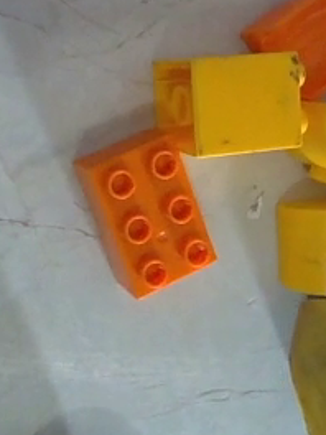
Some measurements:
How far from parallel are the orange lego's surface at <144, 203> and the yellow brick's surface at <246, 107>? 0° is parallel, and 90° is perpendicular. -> 1°
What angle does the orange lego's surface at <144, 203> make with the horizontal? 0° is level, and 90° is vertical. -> 1°
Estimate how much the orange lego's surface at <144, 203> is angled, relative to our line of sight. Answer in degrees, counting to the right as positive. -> 22
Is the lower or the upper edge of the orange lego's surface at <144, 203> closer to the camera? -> the upper edge
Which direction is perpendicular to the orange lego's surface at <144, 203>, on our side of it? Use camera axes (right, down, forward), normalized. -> (0.39, 0.19, -0.90)
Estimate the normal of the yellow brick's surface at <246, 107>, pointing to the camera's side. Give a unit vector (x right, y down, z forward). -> (0.38, 0.18, -0.91)
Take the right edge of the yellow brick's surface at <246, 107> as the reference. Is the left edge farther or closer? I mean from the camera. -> closer
